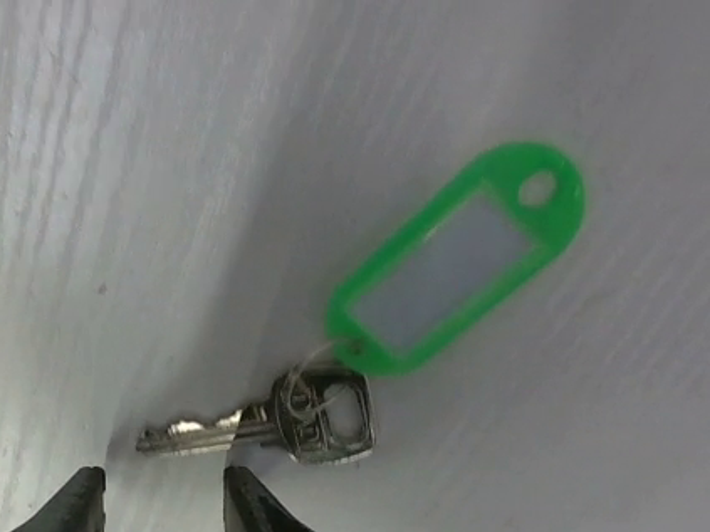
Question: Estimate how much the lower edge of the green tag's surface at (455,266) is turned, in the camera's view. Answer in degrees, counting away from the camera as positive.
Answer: 21

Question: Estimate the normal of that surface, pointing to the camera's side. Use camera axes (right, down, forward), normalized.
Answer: (0.04, 0.35, -0.94)

